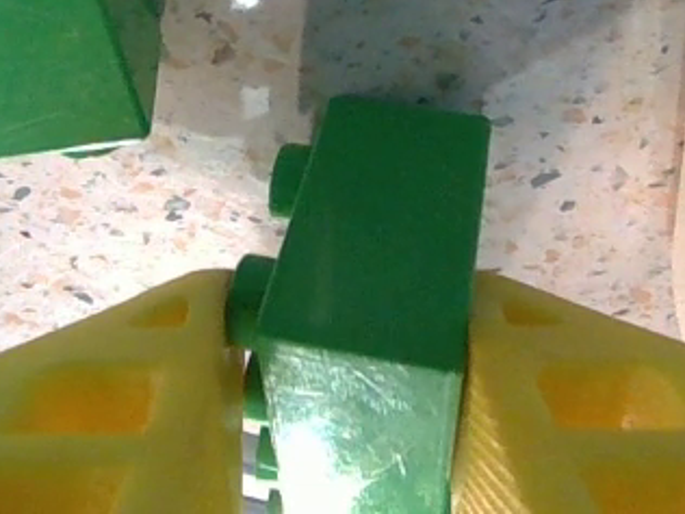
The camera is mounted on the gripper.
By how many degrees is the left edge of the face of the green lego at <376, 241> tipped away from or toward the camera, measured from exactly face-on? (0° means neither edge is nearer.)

Away from the camera by 1°

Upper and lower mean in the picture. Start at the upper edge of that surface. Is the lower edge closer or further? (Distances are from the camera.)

Closer

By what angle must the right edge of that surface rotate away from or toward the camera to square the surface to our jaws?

Turn it away from the camera by 2°

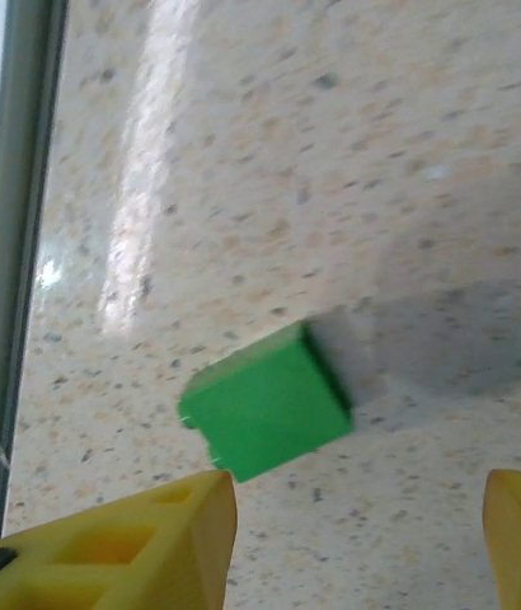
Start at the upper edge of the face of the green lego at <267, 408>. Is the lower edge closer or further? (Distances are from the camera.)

Further

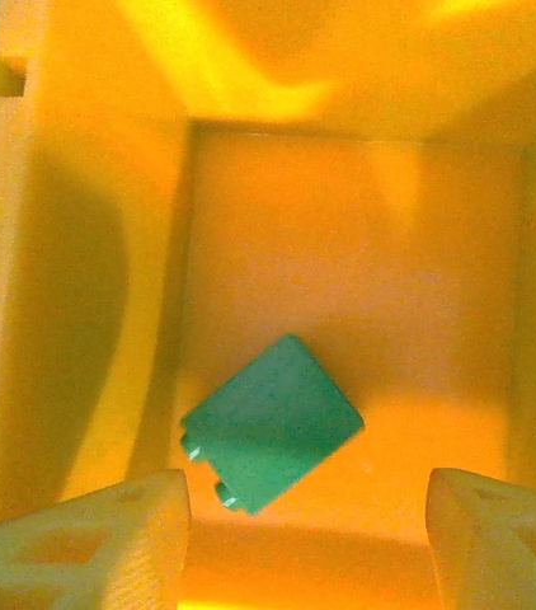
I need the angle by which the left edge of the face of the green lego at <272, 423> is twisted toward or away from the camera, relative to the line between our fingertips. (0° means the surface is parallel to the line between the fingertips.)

Away from the camera by 4°

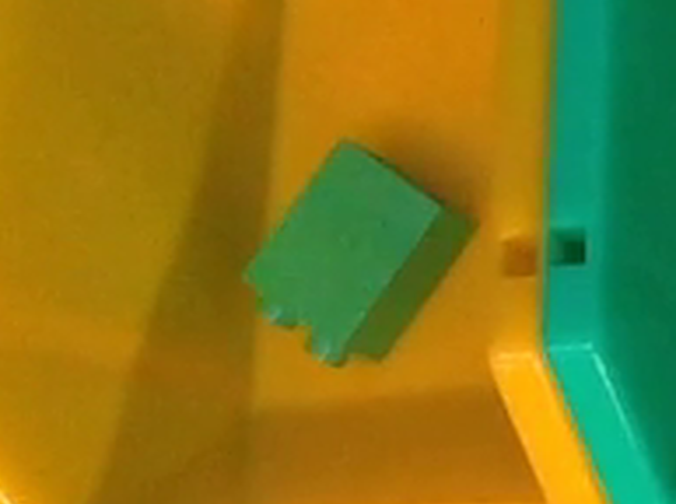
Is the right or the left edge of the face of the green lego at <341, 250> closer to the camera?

The right edge

